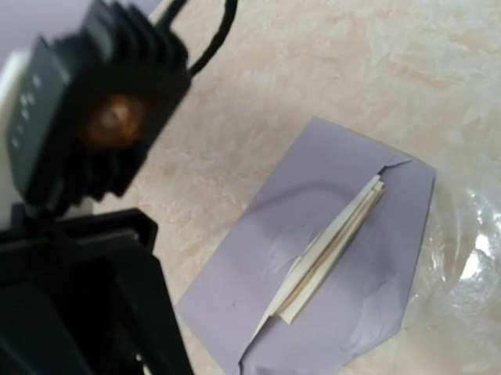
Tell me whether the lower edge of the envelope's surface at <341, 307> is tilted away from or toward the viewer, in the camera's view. Toward
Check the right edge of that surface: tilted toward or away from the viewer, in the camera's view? Toward
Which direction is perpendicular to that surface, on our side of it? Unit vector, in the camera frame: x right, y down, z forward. x=-0.50, y=-0.40, z=-0.77
